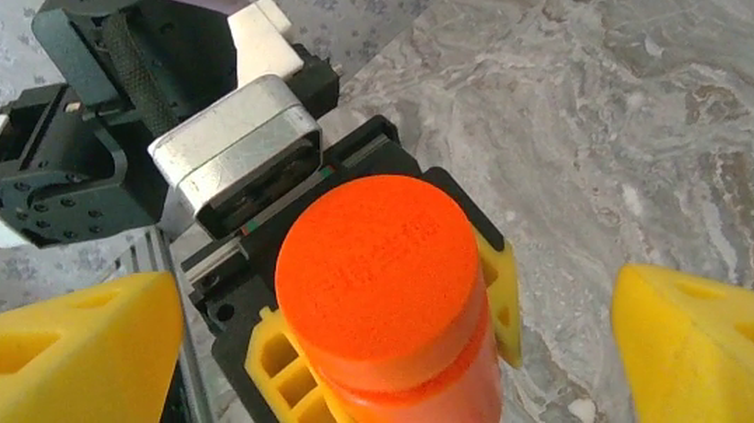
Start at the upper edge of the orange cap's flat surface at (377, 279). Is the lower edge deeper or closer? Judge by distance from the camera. Closer
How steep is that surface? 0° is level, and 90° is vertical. 21°
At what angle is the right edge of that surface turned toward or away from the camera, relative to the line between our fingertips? 7° toward the camera
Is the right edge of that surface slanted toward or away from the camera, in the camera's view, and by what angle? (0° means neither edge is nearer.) 10° toward the camera
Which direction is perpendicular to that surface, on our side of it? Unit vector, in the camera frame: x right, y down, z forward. (-0.16, -0.56, -0.81)
